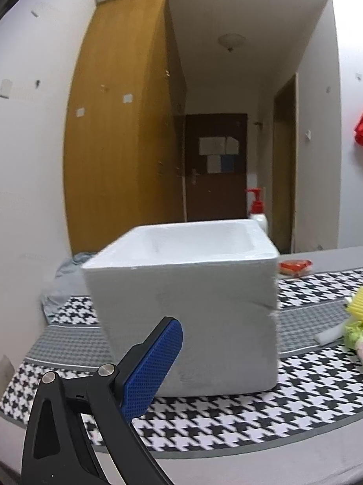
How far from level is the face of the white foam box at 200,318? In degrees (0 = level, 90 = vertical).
90 degrees
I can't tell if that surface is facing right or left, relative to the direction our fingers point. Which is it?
right
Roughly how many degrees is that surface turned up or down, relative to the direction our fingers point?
2 degrees down
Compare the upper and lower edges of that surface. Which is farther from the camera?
the lower edge
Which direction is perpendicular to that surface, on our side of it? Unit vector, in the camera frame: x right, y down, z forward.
[-0.13, 0.26, -0.96]
